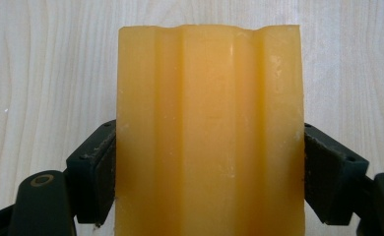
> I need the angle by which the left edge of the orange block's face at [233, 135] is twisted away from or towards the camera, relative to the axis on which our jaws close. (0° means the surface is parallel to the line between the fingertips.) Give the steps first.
Normal (right, down, forward): [0.11, -0.03, -0.99]
Line between the fingertips: [1.00, 0.00, 0.03]
Result: 4° towards
